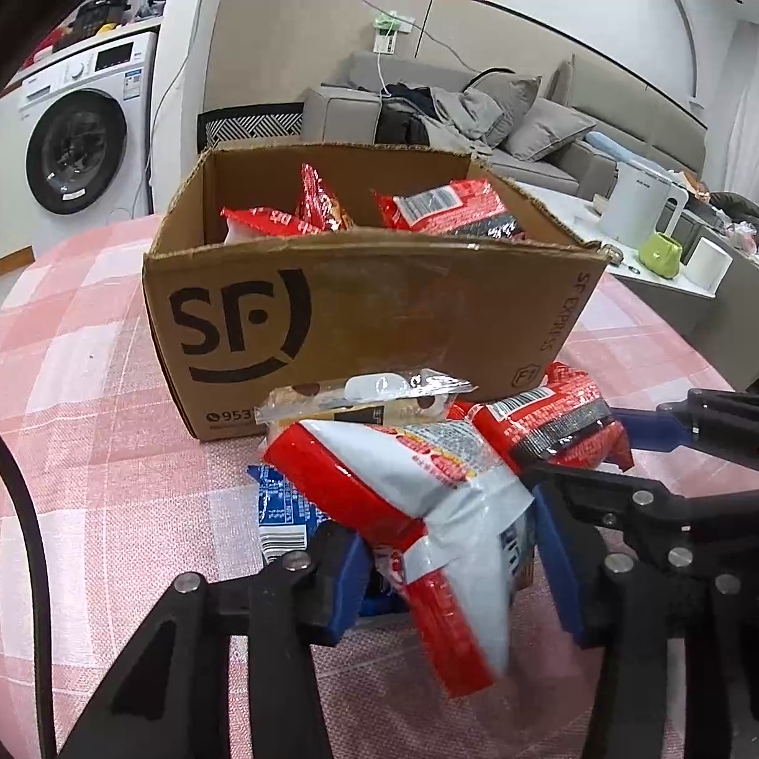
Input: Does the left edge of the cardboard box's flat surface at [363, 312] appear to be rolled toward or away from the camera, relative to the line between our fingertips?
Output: toward the camera
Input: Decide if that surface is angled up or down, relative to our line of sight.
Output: down
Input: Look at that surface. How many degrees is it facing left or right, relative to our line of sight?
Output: 15° right
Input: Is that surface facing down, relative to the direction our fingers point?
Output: yes
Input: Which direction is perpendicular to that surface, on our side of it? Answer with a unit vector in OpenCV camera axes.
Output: (0.25, 0.72, -0.65)
